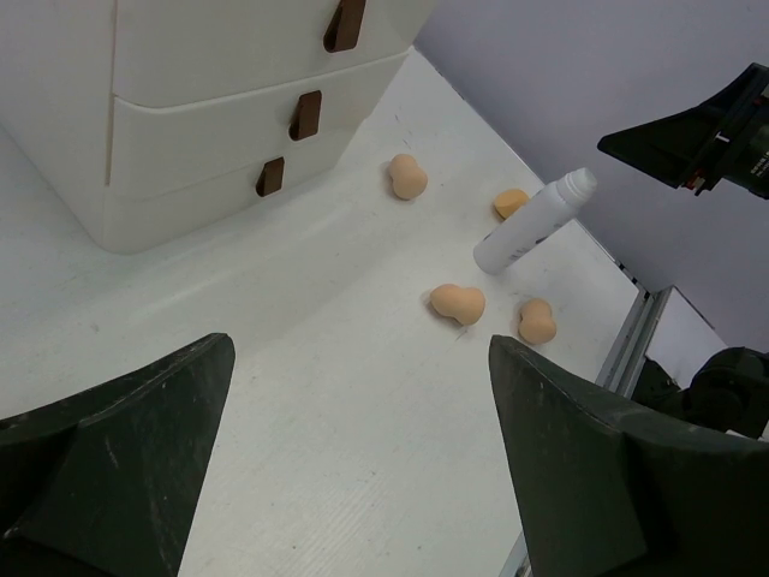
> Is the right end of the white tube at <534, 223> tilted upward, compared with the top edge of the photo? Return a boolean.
True
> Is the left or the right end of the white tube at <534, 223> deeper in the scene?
The left end.
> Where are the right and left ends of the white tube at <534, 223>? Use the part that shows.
<594, 176> and <479, 266>
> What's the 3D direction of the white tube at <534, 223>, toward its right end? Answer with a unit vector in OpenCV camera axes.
(0.49, -0.47, -0.74)
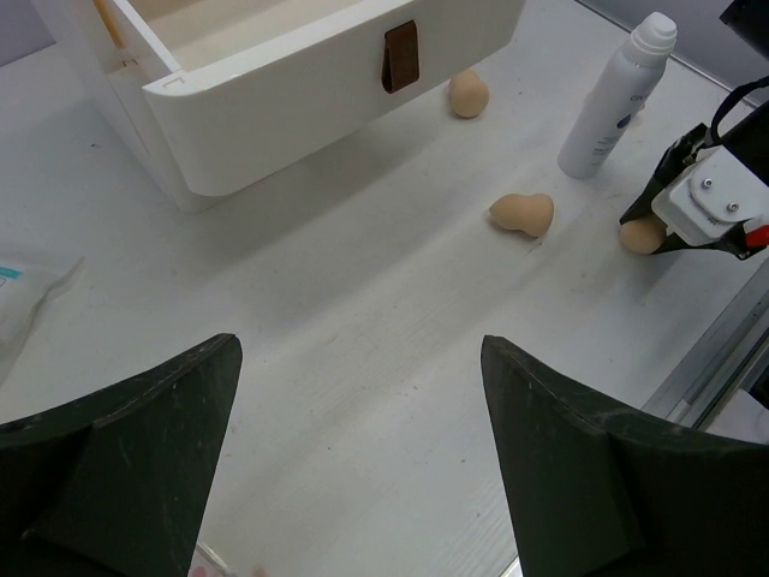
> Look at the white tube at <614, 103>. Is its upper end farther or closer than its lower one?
Closer.
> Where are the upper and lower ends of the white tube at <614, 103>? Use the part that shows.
<668, 17> and <568, 175>
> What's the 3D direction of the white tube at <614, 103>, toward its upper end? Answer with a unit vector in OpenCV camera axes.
(0.09, -0.47, -0.88)
